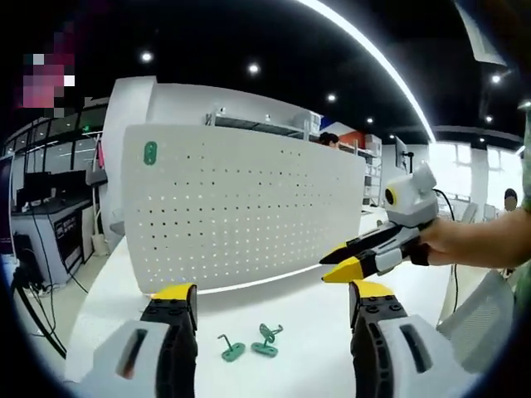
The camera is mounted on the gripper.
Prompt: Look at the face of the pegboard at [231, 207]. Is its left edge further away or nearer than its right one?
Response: nearer

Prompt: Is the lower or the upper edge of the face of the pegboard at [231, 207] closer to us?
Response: the upper edge

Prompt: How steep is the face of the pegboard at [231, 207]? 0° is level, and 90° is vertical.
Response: 90°

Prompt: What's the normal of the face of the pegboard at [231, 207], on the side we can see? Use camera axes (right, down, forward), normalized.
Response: (0.45, 0.14, -0.88)

